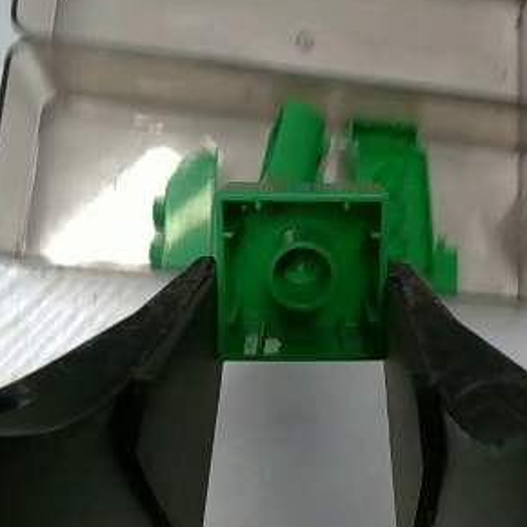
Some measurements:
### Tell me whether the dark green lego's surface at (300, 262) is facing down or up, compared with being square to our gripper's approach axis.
up

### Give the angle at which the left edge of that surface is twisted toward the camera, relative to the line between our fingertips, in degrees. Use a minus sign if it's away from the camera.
5

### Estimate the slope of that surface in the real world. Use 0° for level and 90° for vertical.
21 degrees

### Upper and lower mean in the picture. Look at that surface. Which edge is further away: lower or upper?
lower

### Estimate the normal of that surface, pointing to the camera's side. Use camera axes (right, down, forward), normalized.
x=-0.01, y=0.25, z=-0.97

